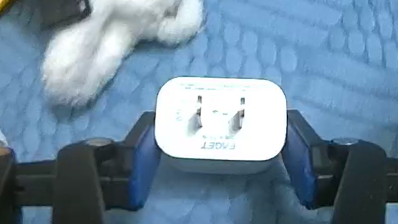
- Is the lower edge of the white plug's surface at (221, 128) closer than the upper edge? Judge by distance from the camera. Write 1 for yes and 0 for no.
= 1
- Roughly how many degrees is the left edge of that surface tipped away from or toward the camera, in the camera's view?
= Away by 4 degrees
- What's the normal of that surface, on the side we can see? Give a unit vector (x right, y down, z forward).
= x=-0.10, y=-0.43, z=-0.90
